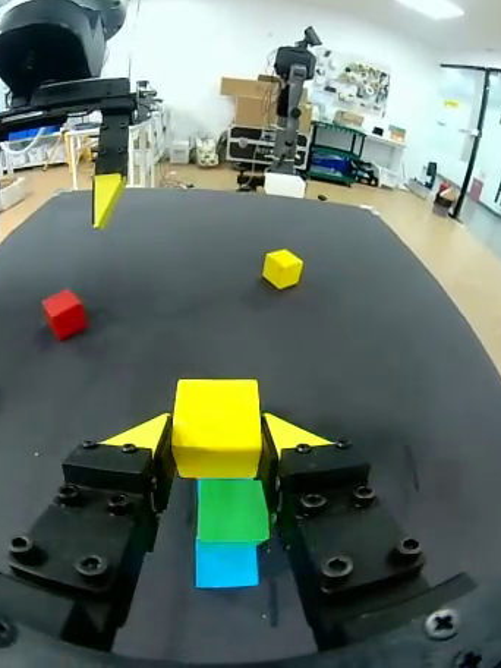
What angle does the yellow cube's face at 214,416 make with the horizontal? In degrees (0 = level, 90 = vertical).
5°
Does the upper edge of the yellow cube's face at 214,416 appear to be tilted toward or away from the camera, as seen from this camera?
away
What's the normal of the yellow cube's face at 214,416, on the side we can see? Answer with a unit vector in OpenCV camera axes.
[0.04, -0.74, -0.67]
